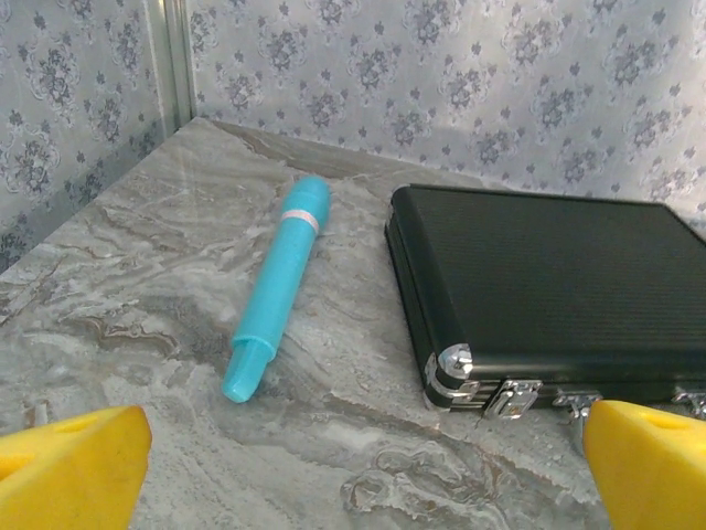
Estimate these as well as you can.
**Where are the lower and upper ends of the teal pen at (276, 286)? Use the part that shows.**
(233, 401) and (318, 177)

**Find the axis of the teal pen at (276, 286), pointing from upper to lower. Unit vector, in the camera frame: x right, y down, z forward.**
x=-0.15, y=0.69, z=-0.70

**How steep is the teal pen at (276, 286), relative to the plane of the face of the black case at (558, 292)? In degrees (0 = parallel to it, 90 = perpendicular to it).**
3 degrees.

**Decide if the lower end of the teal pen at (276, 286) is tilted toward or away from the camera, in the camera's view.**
Toward.

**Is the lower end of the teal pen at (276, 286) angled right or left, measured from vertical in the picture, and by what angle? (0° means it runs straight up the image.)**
21 degrees left.

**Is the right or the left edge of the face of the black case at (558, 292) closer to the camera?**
Left.

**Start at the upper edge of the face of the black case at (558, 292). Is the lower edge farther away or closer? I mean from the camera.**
Closer.

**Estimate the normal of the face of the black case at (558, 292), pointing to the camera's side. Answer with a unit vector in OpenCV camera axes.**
x=0.13, y=-0.73, z=-0.67

